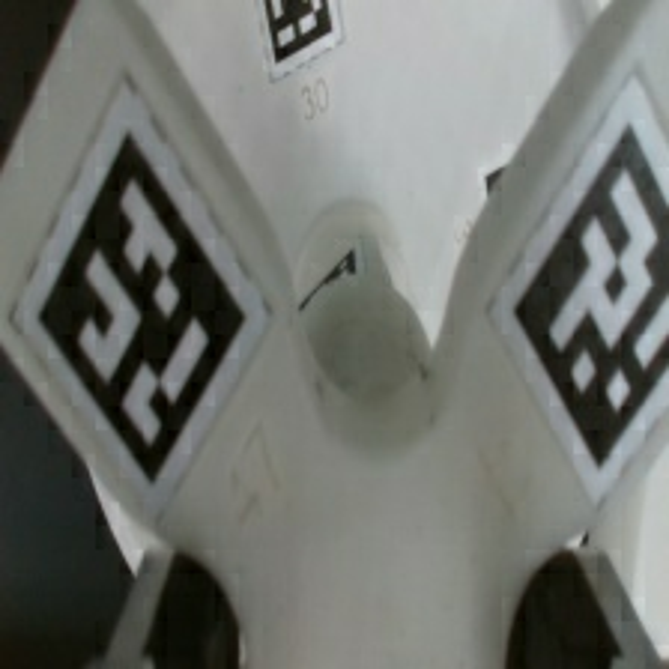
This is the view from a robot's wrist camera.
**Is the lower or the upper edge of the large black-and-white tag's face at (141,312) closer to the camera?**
The upper edge

